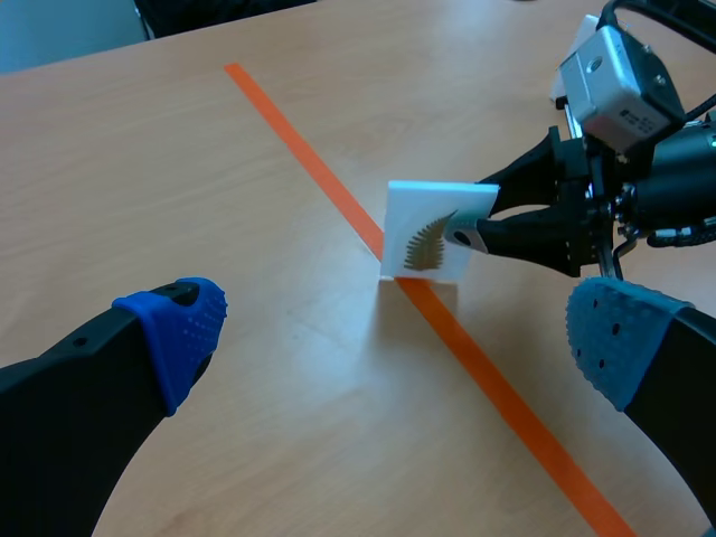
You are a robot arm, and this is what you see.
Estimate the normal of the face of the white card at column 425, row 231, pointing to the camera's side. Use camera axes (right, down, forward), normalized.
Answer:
(-0.06, 0.79, -0.61)
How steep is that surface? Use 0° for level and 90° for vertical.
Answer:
85°
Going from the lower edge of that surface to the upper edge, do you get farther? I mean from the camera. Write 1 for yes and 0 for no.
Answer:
0
